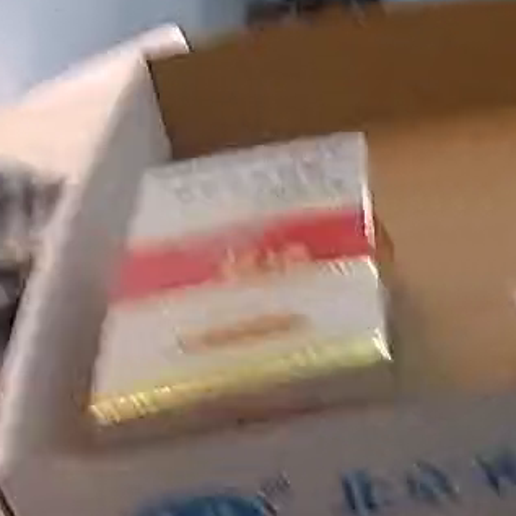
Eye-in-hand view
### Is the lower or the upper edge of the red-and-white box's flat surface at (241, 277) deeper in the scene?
upper

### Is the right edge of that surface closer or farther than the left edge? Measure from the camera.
closer

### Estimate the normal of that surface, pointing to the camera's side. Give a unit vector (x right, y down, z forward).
x=-0.18, y=-0.83, z=-0.53

